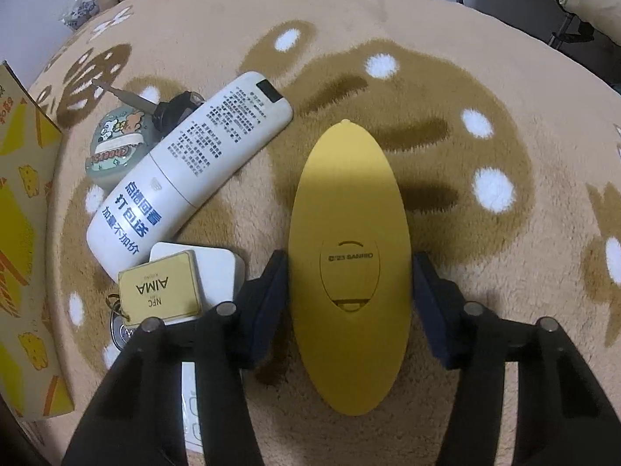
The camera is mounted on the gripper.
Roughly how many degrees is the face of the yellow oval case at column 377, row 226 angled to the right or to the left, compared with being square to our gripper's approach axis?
Right by 1 deg
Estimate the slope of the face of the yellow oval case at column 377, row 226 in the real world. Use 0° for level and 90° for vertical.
3 deg
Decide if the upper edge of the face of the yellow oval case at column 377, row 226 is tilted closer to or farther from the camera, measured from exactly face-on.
Farther
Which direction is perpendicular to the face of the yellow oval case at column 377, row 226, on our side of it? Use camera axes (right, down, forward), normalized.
[-0.11, -0.26, -0.96]
